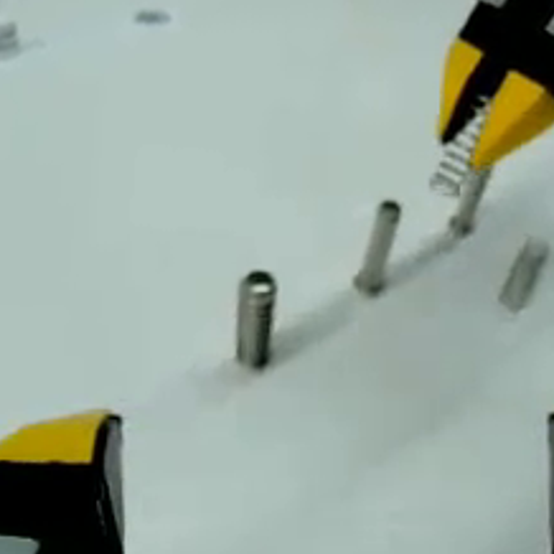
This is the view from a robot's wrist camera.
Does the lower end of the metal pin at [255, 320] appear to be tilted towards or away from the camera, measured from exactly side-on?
Away

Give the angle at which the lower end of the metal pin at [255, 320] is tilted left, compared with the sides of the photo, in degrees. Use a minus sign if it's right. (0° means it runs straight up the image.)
4

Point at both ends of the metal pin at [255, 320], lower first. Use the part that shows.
[252, 369] and [259, 272]

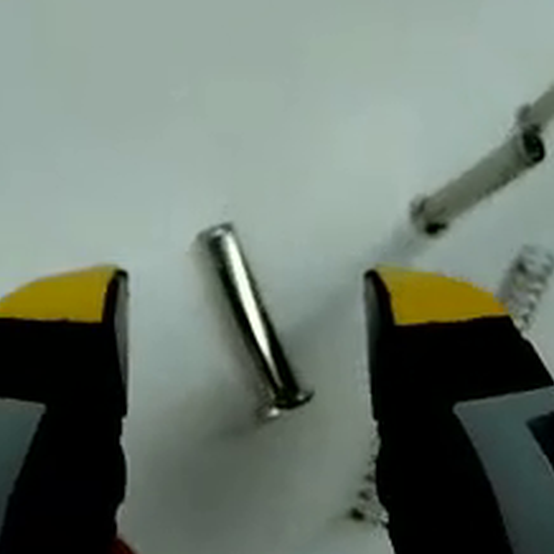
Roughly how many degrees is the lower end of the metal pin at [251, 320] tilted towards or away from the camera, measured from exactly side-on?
Towards by 8 degrees

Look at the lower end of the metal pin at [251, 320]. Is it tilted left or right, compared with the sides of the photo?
Right

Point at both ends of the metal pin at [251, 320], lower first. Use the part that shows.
[290, 411] and [215, 226]

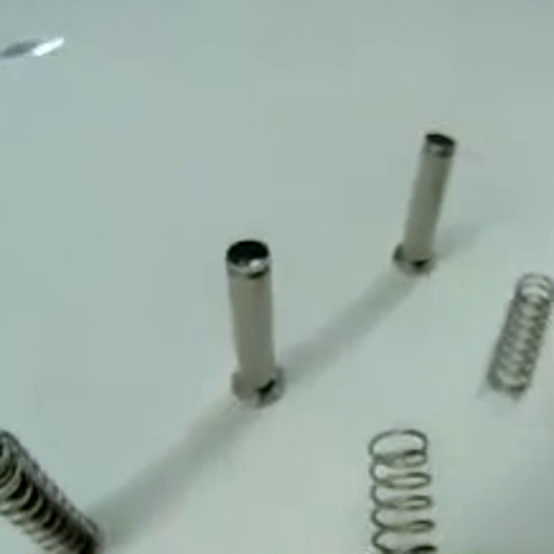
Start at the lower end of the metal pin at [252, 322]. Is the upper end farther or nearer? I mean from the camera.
Nearer

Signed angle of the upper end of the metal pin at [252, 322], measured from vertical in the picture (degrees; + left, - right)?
4

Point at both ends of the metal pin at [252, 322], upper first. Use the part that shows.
[248, 239] and [259, 405]

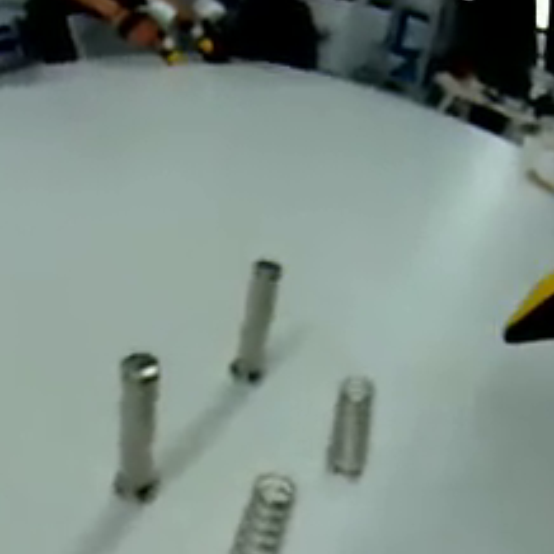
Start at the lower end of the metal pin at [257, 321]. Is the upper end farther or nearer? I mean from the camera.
Nearer

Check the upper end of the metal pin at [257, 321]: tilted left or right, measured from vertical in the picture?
Right

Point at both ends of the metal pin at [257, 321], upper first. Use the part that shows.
[267, 260] and [245, 382]

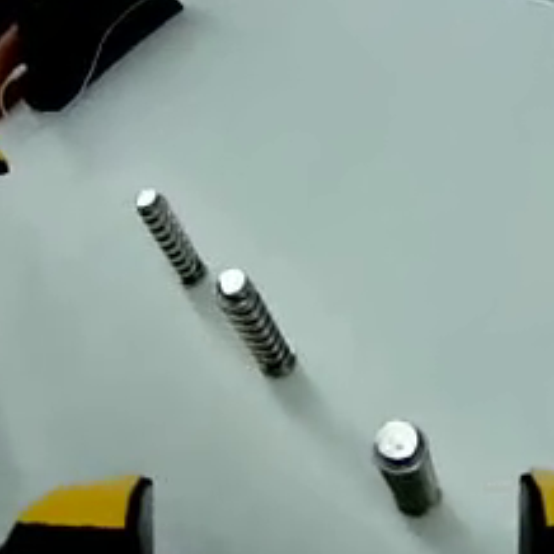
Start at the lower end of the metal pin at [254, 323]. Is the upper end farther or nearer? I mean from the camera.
Nearer

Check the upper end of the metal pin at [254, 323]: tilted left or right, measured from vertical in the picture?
Left

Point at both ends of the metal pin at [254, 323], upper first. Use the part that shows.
[223, 272] and [286, 374]

